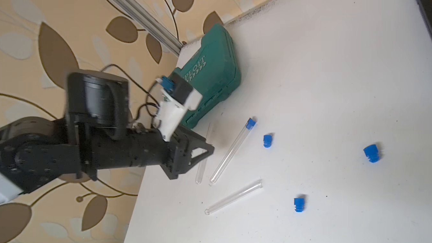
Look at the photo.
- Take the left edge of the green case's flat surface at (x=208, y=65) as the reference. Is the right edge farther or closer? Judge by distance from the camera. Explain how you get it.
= Normal (right, down, forward): (-0.68, -0.44, -0.58)
Result: Closer.
